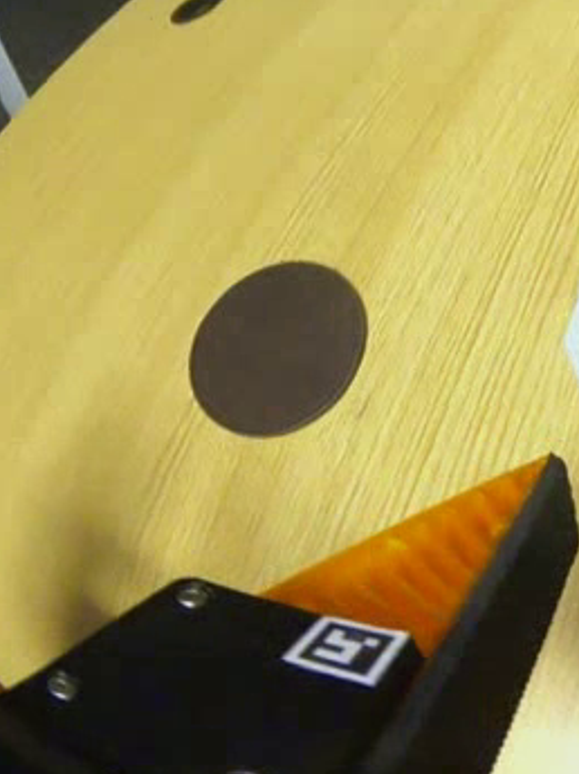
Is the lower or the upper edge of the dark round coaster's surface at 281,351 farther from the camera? Upper
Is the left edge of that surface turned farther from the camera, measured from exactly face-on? Yes
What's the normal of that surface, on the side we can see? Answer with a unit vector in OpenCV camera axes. [-0.53, -0.35, -0.78]
